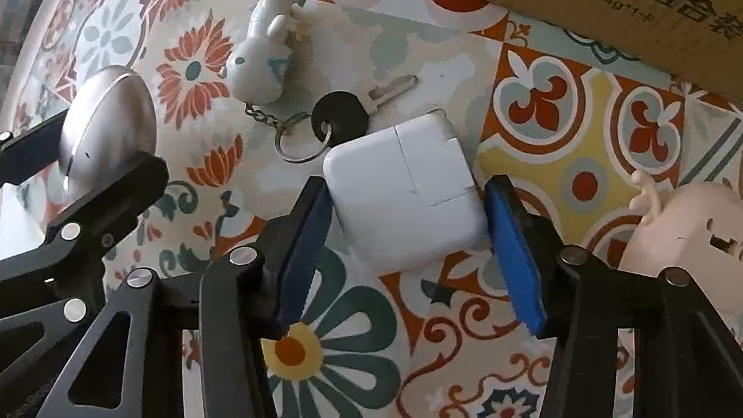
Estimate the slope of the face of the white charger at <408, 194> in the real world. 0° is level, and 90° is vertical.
3°
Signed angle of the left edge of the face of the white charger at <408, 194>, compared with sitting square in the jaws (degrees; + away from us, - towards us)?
5
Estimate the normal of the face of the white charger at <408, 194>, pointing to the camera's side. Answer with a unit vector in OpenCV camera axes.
(-0.17, 0.05, -0.98)
